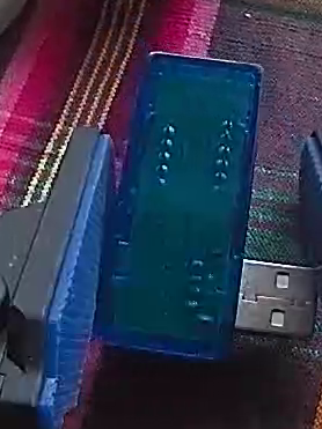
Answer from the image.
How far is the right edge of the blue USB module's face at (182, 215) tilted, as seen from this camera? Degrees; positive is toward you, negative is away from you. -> 5
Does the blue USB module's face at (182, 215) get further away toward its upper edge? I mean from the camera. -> yes
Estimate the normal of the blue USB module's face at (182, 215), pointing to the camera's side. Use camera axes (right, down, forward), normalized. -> [-0.10, -0.25, -0.96]
